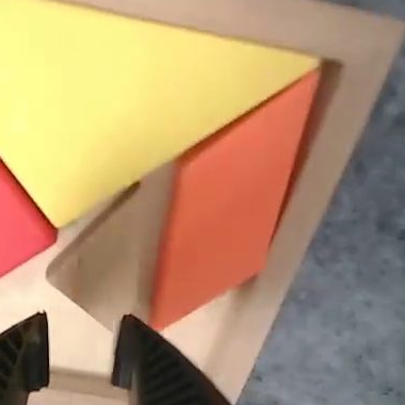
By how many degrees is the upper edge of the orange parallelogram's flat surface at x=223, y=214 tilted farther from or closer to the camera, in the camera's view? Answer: closer to the camera by 25 degrees
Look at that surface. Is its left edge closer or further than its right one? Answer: closer
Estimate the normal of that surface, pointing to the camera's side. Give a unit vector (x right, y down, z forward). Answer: [0.20, 0.38, -0.90]
